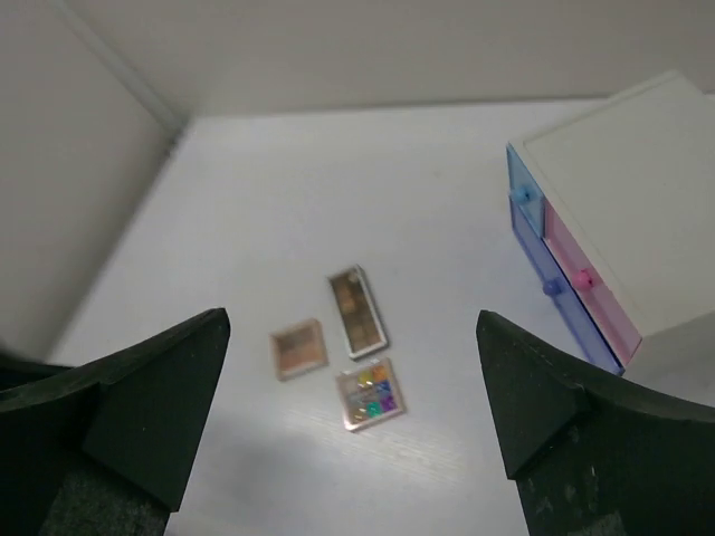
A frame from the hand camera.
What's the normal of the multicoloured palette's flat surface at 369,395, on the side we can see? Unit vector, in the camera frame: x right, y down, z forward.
(-0.34, -0.46, -0.82)
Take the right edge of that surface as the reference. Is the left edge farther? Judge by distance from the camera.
Yes
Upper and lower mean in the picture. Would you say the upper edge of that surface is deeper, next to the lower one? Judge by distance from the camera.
Yes
